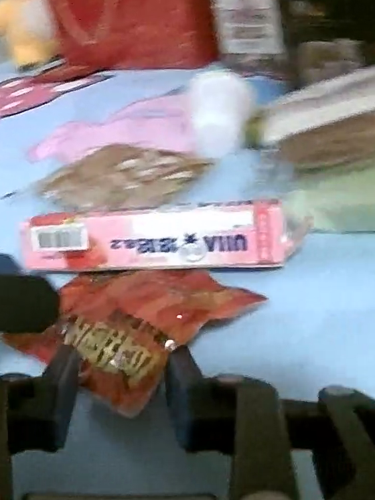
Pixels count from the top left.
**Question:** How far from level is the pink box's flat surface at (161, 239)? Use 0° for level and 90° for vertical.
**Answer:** 61 deg.

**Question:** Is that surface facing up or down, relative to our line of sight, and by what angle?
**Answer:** Down by 6 deg.

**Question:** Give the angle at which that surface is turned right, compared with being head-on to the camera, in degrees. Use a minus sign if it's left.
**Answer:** -15

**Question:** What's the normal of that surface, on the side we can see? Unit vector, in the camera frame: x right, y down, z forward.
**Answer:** (-0.20, 0.12, -0.97)

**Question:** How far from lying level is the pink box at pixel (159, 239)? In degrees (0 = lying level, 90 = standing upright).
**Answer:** 0 deg.

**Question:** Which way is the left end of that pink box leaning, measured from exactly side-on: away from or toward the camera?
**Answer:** Away.

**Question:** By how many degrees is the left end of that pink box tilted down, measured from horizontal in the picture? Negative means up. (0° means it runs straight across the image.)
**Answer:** 3

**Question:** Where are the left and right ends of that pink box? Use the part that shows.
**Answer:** (21, 245) and (297, 233)

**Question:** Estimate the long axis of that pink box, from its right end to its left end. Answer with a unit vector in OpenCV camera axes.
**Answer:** (-0.98, 0.04, 0.21)

